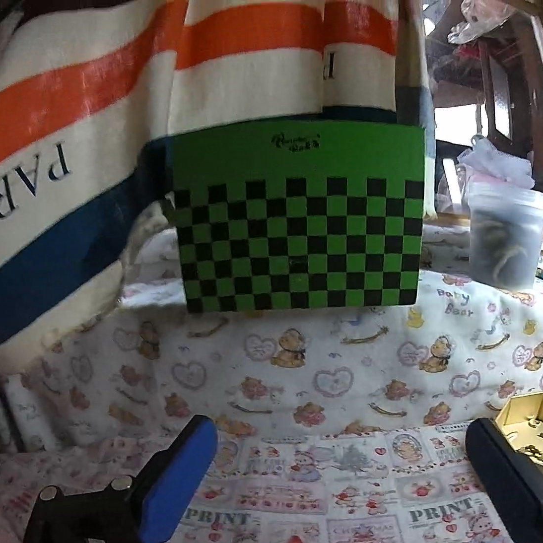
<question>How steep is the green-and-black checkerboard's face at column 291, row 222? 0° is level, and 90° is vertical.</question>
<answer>87 degrees</answer>
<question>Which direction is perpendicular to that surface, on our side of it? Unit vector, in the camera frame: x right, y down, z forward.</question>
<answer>[-0.10, 0.26, -0.96]</answer>
